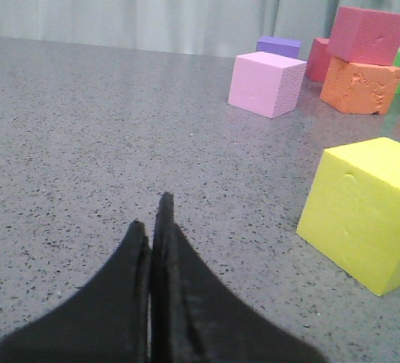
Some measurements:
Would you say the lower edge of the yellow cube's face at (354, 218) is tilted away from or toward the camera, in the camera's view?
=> Away.
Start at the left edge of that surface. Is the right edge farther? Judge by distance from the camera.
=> No.
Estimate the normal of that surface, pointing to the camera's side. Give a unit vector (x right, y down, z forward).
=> x=-0.82, y=0.17, z=-0.55
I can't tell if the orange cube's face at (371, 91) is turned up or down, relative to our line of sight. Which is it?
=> Down.
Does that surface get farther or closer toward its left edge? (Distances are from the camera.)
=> Closer.
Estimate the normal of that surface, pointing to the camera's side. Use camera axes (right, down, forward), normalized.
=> x=0.20, y=0.53, z=-0.82
